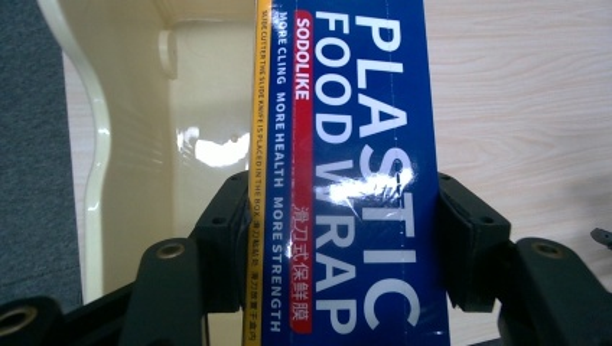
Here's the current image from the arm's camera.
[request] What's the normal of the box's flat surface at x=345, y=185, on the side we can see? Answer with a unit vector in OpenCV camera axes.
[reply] (0.09, -0.23, -0.97)
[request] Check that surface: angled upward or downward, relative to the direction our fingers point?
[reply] Upward.
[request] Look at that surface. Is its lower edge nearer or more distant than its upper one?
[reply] Nearer.
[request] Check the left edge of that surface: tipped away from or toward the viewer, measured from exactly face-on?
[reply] Toward the viewer.
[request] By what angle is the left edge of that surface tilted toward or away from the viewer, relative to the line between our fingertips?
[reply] Toward the viewer by 5°.
